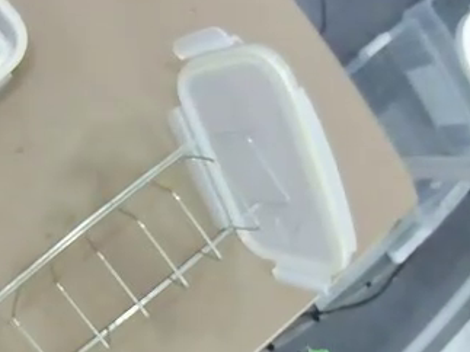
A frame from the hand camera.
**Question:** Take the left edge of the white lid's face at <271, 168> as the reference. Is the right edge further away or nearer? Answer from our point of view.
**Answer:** nearer

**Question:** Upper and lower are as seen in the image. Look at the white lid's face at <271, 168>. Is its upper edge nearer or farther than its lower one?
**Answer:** nearer

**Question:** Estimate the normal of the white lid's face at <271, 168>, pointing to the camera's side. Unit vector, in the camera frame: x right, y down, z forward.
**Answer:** (-0.75, 0.48, -0.46)

